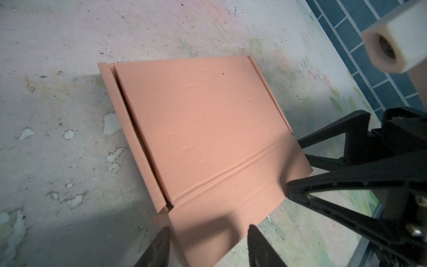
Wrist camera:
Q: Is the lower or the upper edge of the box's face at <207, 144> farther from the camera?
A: upper
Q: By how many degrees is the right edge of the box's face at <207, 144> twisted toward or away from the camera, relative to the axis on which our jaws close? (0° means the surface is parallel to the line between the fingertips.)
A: 23° away
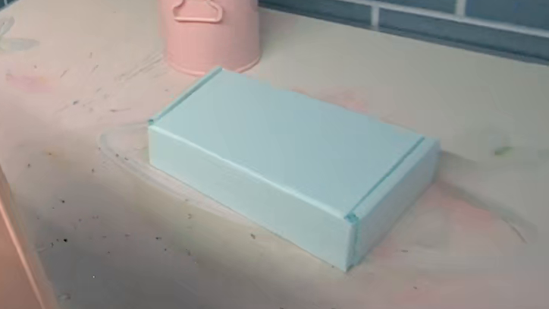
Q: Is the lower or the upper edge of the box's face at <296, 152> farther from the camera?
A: upper
